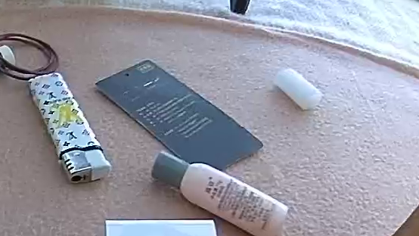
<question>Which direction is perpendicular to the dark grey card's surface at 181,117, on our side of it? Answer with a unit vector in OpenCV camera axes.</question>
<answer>(0.20, -0.72, -0.67)</answer>
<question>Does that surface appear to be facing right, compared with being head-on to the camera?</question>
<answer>Yes</answer>
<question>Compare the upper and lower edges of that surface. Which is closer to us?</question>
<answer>Lower</answer>
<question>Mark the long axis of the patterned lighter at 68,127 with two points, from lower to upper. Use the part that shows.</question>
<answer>92,182 and 42,74</answer>
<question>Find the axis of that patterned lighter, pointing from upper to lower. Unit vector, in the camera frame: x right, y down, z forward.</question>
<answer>(0.46, 0.67, -0.57)</answer>
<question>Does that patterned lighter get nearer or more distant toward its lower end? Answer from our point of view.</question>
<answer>Nearer</answer>
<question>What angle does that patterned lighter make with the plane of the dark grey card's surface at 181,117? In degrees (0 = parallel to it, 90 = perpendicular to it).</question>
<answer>0 degrees</answer>
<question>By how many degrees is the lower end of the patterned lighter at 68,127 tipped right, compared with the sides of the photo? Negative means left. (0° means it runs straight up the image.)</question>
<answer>25</answer>
